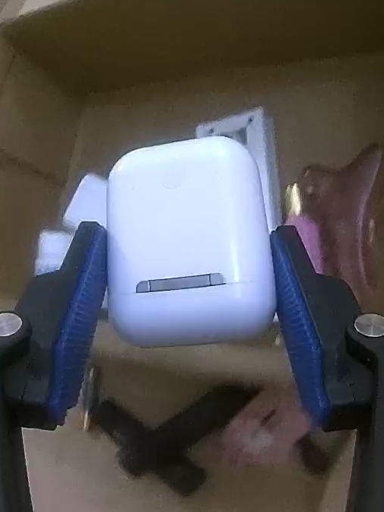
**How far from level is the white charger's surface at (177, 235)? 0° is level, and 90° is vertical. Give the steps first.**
Normal (right, down, forward): x=-0.27, y=-0.24, z=-0.93
Up: x=-0.48, y=-0.20, z=-0.86
Result: 13°

